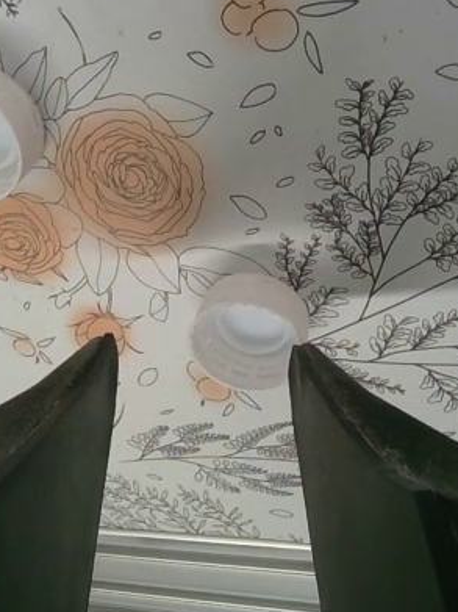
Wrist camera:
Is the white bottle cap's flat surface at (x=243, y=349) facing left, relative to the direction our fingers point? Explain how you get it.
Normal (right, down, forward): [-0.27, 0.45, -0.85]
Fingers: [-0.01, -0.80, 0.60]
Result: Yes.
